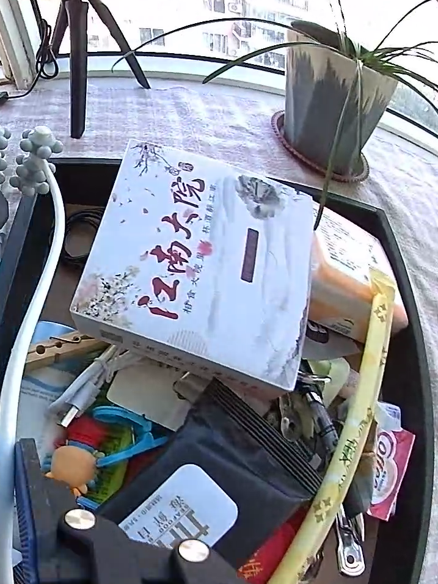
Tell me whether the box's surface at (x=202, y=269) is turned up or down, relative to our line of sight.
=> up
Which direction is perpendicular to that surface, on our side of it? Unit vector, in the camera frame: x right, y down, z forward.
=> [0.23, -0.40, -0.89]
